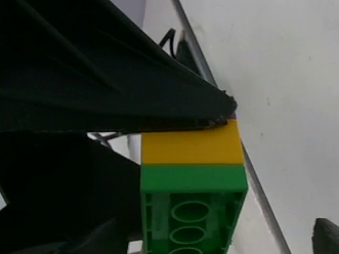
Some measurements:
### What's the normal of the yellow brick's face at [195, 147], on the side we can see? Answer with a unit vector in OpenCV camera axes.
[-0.03, -0.69, -0.72]

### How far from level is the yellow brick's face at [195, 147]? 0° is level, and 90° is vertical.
81°

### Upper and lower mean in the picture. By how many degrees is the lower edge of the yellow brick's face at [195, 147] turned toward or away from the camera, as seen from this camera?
Toward by 41°

